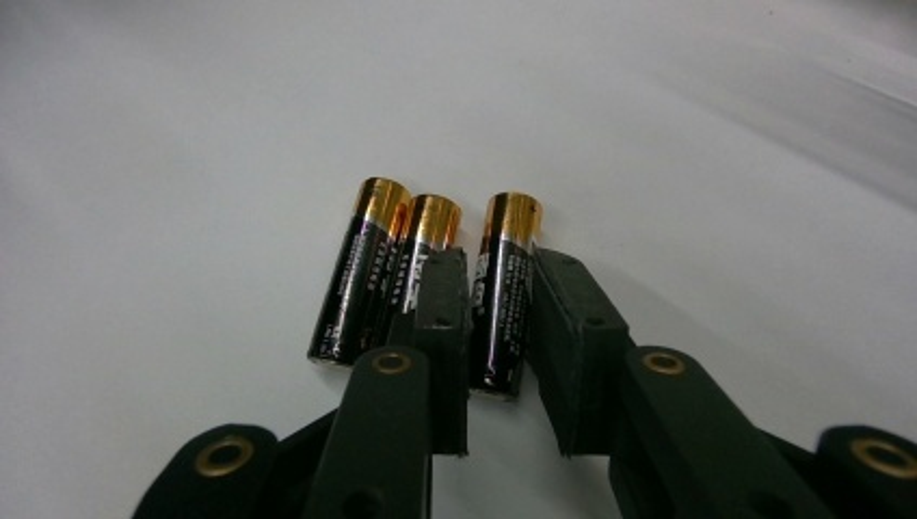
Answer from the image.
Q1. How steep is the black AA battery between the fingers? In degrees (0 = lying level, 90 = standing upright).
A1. 5°

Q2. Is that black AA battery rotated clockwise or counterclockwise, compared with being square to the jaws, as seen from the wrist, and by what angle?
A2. 9° clockwise

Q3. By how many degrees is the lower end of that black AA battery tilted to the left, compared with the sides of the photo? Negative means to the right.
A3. 6

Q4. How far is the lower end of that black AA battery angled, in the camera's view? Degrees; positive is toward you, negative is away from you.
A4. 17

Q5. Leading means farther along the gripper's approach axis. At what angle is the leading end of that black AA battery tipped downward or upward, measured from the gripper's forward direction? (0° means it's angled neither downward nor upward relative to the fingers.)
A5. 53° upward

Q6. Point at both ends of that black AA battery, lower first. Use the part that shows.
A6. (493, 397) and (514, 193)

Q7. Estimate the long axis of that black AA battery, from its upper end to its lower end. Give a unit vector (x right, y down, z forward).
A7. [-0.13, 0.93, -0.33]

